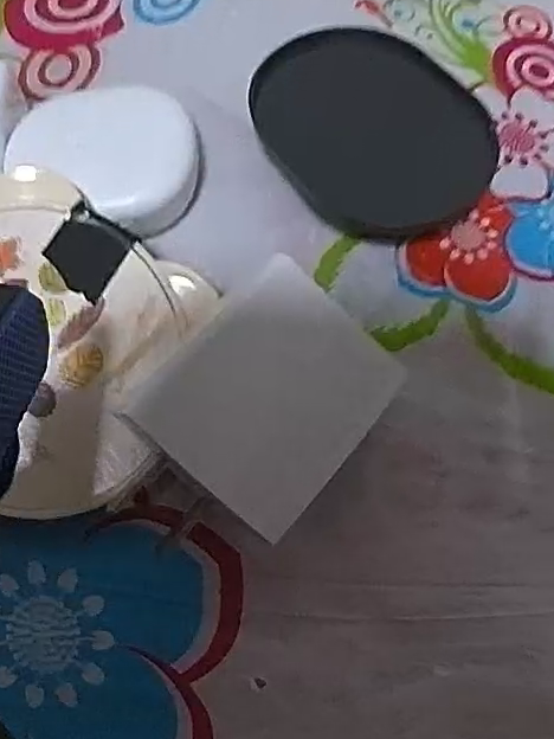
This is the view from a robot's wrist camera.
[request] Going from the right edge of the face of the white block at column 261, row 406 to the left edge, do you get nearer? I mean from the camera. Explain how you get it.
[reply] Normal (right, down, forward): [0.35, -0.05, -0.93]
Result: yes
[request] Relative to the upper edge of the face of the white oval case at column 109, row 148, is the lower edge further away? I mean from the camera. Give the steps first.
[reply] Normal (right, down, forward): [-0.06, -0.32, -0.95]
Result: no
